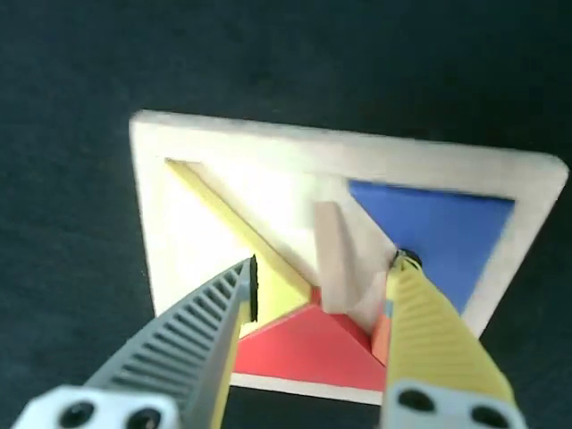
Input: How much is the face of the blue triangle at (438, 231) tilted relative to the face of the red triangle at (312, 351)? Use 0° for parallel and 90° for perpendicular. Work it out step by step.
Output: Normal (right, down, forward): [-0.12, 0.59, -0.80]
Other normal: [-0.10, 0.59, -0.80]
Result: 1°
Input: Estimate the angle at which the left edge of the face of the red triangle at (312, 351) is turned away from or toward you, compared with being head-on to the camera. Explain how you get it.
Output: Normal (right, down, forward): [-0.10, 0.59, -0.80]
Result: 6° away
